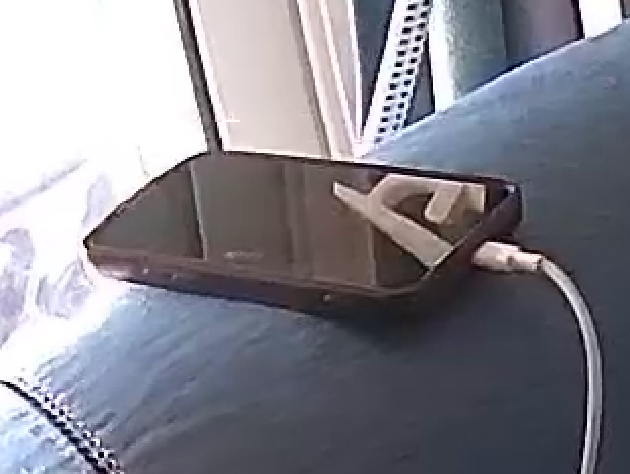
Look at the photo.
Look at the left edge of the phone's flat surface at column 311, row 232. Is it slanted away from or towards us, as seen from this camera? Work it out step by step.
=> Normal (right, down, forward): (-0.22, -0.86, -0.45)
Result: away from us
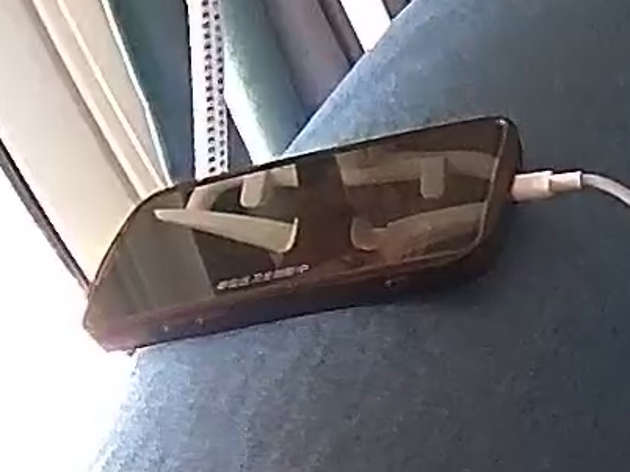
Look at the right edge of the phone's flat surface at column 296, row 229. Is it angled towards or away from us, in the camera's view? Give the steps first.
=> Normal (right, down, forward): (-0.39, -0.75, -0.53)
Result: towards us
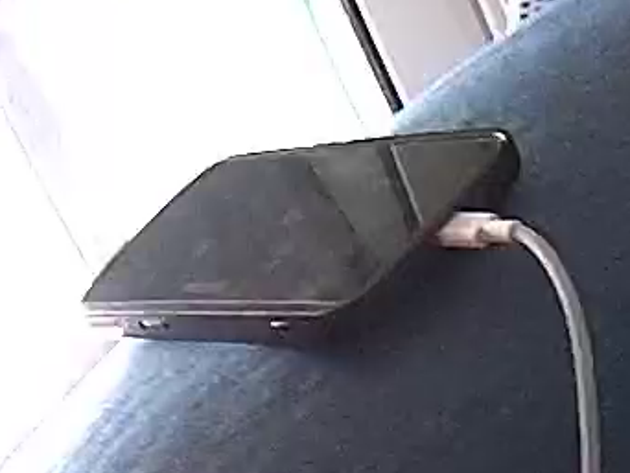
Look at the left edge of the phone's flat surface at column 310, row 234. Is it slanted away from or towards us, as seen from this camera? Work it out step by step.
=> Normal (right, down, forward): (-0.49, -0.78, -0.39)
Result: away from us
